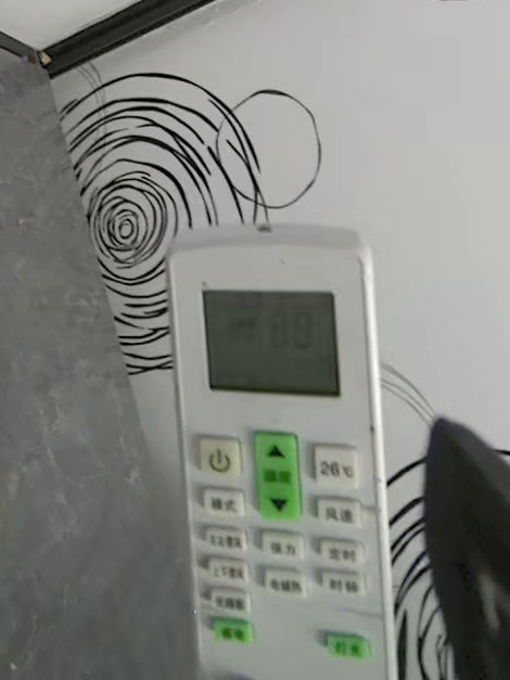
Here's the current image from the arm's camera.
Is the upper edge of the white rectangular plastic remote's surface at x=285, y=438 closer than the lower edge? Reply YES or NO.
YES
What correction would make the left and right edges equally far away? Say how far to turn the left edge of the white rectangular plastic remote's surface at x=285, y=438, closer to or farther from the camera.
Turn it 5° closer to the camera
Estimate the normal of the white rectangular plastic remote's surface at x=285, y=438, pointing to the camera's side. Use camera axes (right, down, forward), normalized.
(-0.10, 0.42, -0.90)
